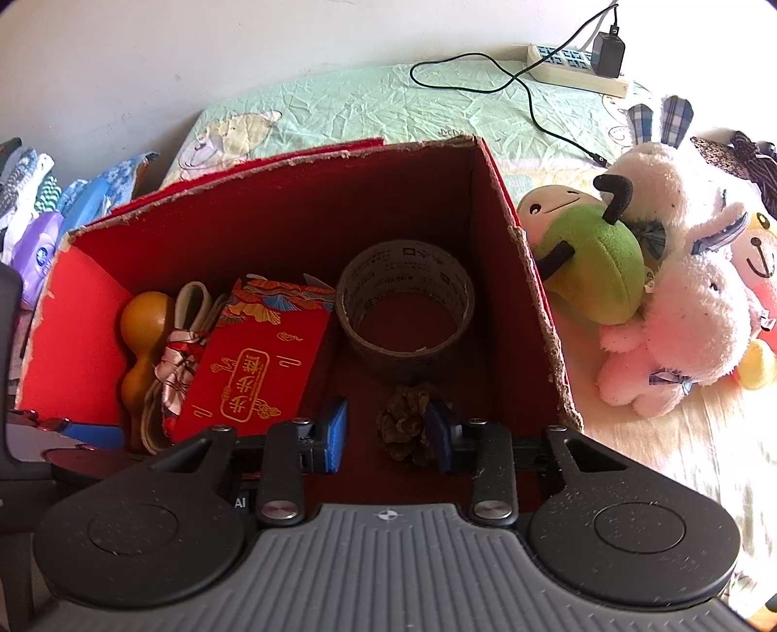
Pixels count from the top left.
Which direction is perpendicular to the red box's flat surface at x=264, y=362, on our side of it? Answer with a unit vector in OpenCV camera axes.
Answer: x=-0.08, y=-0.47, z=-0.88
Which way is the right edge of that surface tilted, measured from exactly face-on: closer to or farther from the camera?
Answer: Closer.
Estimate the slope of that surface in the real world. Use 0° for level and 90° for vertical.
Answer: 2 deg.
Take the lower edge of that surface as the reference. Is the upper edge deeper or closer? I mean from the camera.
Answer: Deeper.
